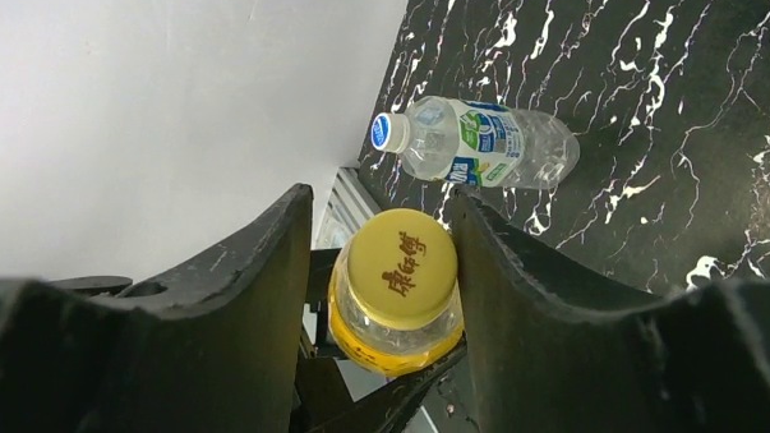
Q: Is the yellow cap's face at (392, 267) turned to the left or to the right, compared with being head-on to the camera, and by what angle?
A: 1° left
